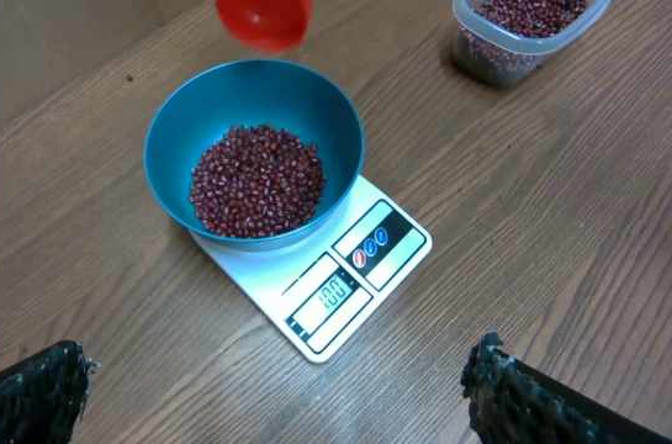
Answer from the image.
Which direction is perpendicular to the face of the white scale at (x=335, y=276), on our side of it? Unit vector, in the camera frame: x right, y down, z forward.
(0.12, -0.36, -0.92)
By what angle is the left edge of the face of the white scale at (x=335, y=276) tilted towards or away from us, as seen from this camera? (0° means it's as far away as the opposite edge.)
7 degrees towards
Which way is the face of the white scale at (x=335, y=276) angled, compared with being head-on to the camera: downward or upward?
Up
